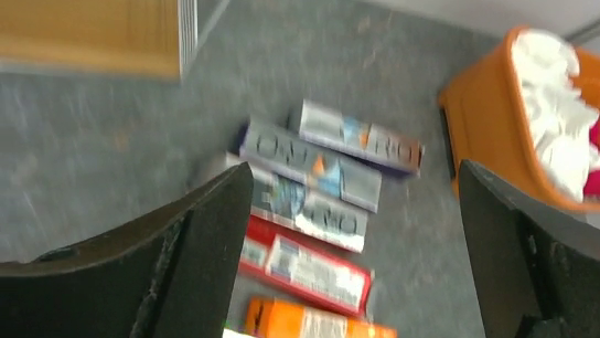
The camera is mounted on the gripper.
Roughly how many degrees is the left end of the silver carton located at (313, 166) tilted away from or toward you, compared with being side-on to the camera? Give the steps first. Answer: Ends: left (243, 134); right (382, 198)
Axis, right to left (right, down, forward): [-0.86, -0.39, -0.32]
Result: Toward by 21°.
